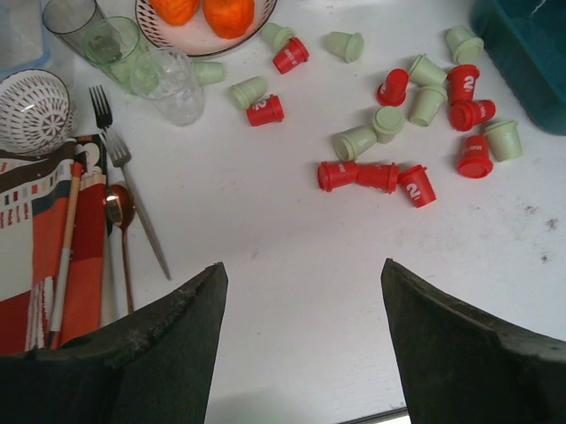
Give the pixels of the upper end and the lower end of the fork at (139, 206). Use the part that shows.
(108, 127) and (169, 279)

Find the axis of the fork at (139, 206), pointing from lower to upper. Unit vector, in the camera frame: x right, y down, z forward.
(-0.46, -0.84, 0.29)

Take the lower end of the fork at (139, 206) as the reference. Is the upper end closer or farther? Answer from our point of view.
Farther

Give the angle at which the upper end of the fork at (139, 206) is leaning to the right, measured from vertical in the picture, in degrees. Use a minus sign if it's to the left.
-22

